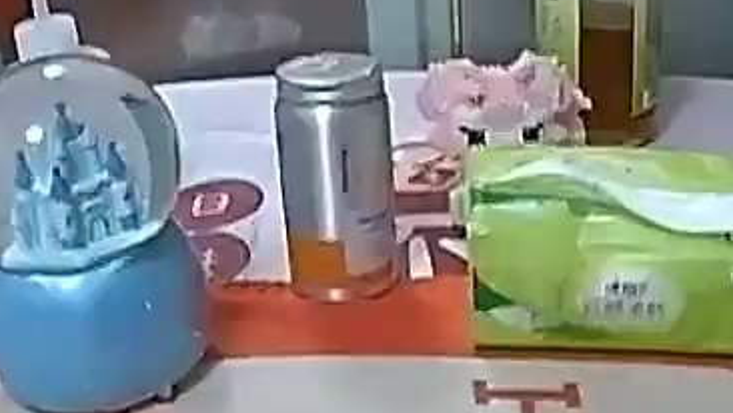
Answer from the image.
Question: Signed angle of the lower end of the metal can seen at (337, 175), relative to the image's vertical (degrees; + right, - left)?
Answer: 5

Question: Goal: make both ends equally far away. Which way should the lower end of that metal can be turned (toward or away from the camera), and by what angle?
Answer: turn it 18 deg toward the camera

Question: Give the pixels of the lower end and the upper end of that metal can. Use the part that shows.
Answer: (348, 299) and (325, 52)

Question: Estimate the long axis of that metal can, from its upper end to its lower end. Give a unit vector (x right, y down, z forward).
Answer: [0.07, 0.94, 0.33]

